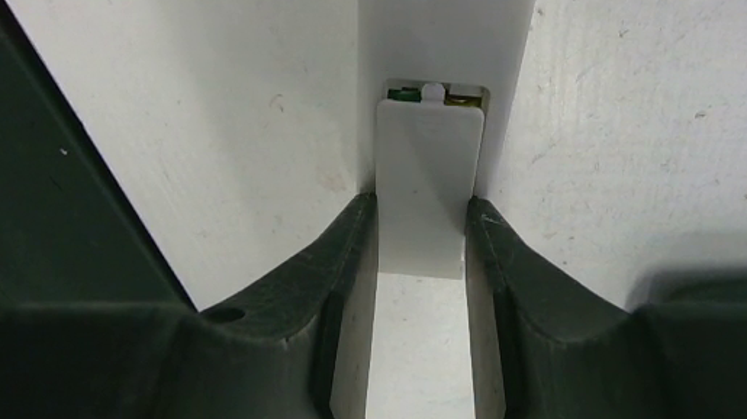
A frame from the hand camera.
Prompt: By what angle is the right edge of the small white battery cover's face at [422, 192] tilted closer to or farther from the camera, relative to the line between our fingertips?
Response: closer to the camera by 2°

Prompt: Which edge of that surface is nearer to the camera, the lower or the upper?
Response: the upper edge

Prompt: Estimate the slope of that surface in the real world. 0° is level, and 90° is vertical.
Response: 1°

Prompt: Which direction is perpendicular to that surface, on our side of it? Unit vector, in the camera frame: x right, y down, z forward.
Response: x=-0.10, y=0.73, z=-0.68

